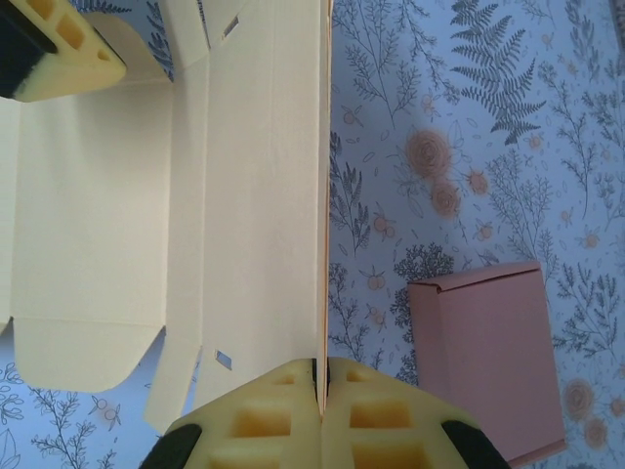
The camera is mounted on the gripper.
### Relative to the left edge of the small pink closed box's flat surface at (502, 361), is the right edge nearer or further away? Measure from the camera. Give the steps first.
Normal (right, down, forward): (0.29, -0.05, -0.96)
Result: further away

